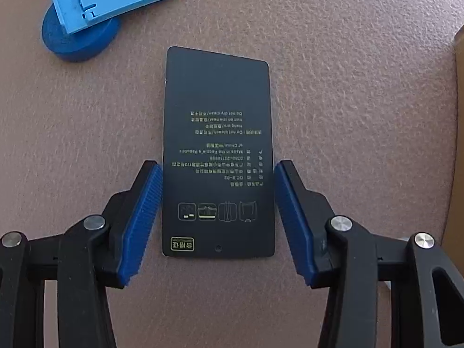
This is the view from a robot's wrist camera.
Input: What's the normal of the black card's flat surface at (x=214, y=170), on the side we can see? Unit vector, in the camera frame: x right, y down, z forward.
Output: [0.04, -0.03, -1.00]
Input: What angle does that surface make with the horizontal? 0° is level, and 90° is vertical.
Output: 4 degrees
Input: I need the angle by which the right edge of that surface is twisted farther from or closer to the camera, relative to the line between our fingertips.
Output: 1 degree closer
